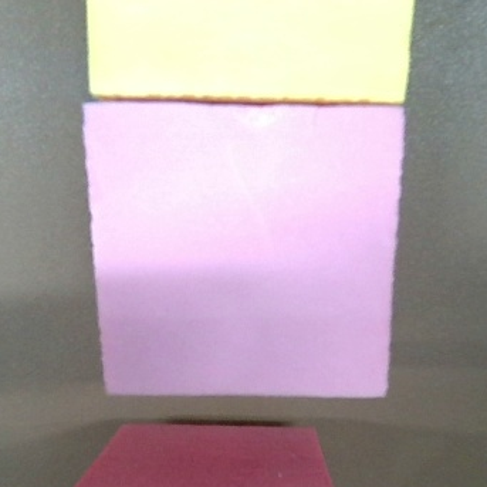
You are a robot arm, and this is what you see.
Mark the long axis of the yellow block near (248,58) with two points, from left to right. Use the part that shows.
(86,55) and (409,62)
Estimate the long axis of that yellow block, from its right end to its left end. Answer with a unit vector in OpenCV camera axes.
[-1.00, -0.01, -0.01]
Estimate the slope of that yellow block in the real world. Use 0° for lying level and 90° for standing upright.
2°
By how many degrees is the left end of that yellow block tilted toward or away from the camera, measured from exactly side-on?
1° toward
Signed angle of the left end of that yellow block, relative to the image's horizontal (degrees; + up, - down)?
1
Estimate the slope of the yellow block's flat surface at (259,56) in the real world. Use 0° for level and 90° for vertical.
4°
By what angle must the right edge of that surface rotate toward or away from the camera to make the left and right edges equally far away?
turn it 2° toward the camera
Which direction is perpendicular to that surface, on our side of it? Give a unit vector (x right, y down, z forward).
[0.01, 0.16, -0.99]
